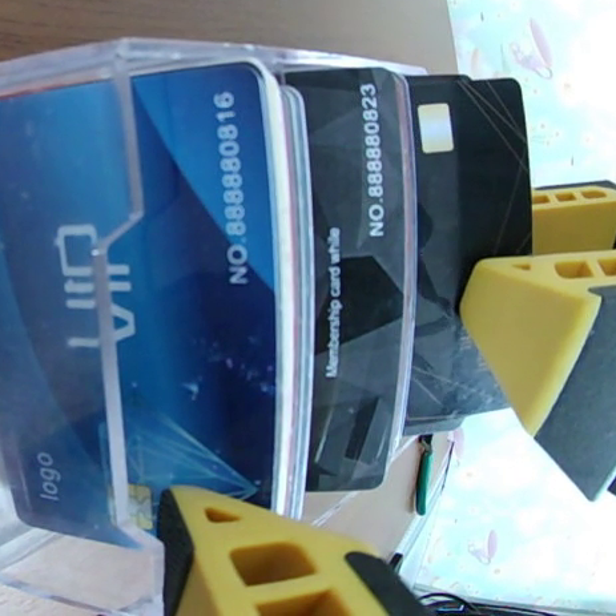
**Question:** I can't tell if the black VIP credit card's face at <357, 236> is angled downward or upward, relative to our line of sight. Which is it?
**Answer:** downward

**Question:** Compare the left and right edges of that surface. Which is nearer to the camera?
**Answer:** the left edge

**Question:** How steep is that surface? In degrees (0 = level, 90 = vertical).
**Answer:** 45 degrees

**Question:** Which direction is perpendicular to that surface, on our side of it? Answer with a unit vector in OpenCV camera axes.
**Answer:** (0.33, 0.32, -0.89)

